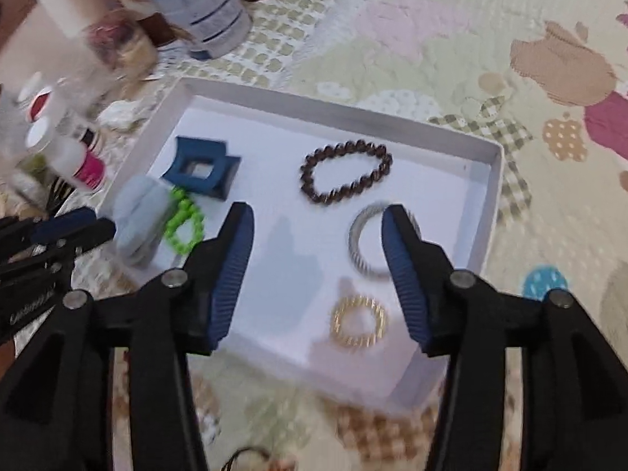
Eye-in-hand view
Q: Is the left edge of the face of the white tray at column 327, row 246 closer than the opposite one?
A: nope
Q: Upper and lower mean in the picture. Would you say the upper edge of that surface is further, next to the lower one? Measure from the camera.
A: yep
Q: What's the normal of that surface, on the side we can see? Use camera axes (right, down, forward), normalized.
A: x=-0.25, y=-0.25, z=-0.93
